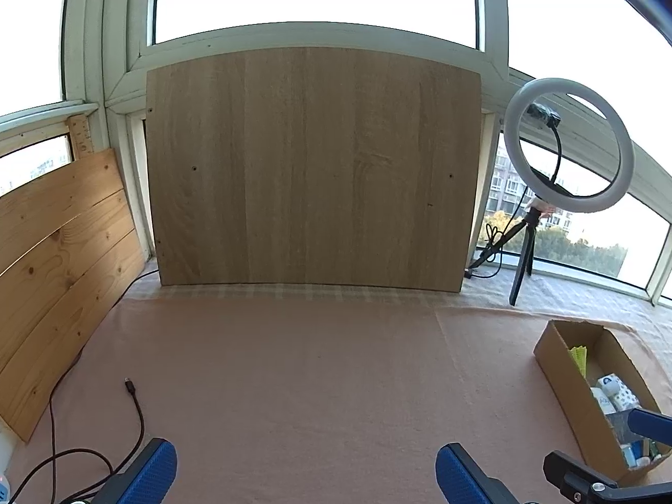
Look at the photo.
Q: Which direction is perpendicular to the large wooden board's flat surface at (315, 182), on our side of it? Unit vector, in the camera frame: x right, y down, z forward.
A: [0.04, 0.27, -0.96]
